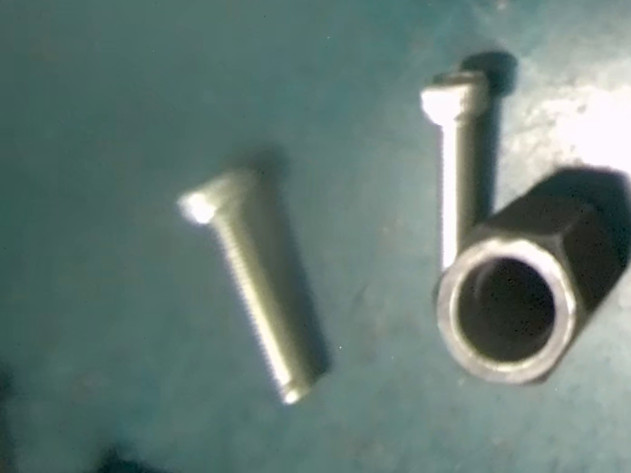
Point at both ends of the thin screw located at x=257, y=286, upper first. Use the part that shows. x=211, y=177 and x=304, y=396
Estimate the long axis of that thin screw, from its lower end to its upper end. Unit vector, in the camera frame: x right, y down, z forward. x=-0.41, y=-0.89, z=-0.19
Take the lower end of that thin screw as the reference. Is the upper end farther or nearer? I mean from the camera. Nearer.
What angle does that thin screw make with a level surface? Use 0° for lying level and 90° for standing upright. 5°.
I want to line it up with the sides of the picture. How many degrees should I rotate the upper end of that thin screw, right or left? Turn it 23° right.
